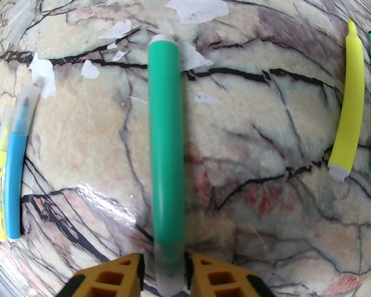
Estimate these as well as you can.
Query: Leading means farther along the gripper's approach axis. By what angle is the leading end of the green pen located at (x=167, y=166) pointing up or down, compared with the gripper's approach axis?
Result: Up by 63 degrees
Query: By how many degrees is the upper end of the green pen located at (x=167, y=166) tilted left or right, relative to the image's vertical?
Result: Left by 2 degrees
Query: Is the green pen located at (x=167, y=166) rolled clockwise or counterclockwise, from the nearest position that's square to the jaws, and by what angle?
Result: Counterclockwise by 2 degrees
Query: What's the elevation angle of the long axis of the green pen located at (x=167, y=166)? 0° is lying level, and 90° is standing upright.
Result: 0 degrees
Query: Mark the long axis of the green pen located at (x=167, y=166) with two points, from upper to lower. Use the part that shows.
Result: (x=163, y=34) and (x=171, y=295)
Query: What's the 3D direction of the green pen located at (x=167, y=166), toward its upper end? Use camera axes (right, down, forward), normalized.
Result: [-0.03, -1.00, 0.00]
